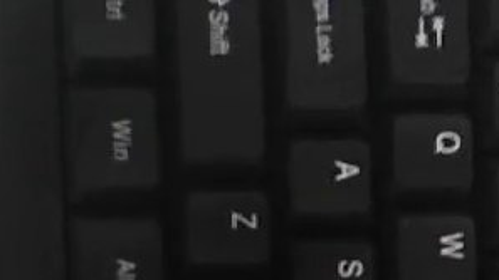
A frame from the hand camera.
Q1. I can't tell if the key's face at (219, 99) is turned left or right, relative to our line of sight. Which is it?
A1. Left

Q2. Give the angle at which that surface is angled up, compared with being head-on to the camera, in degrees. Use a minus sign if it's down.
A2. 19

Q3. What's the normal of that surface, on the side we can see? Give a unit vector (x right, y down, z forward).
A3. [-0.12, -0.28, -0.95]

